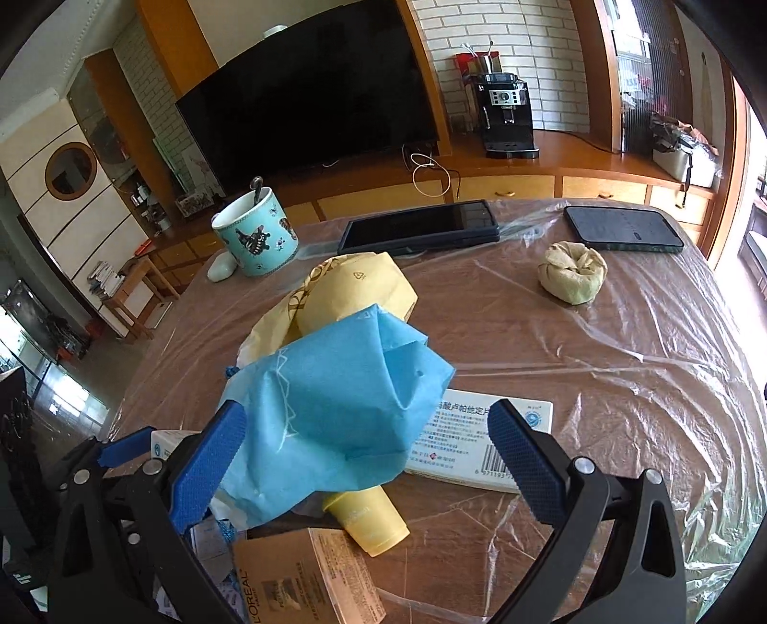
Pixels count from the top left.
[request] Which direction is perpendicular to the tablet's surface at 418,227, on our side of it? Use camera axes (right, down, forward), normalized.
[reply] [-0.26, -0.69, -0.68]
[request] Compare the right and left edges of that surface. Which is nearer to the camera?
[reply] Right.
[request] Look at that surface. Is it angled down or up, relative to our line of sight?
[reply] Up.
